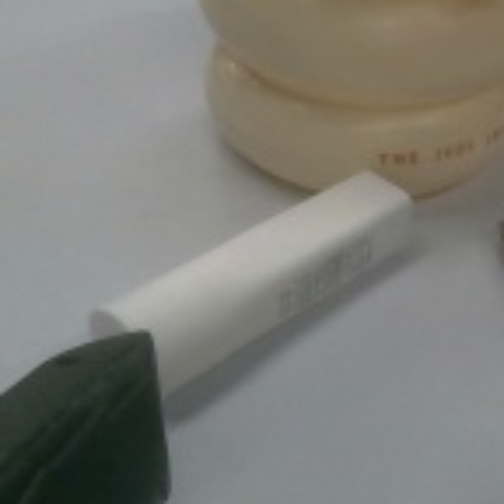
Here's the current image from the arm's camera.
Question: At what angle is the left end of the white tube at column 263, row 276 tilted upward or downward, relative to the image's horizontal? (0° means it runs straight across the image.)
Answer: Down by 31°.

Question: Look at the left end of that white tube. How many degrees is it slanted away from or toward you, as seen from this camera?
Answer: Toward by 33°.

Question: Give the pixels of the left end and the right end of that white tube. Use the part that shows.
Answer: column 110, row 367 and column 406, row 191

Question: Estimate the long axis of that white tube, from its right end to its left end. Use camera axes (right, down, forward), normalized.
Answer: x=-0.74, y=0.42, z=-0.53

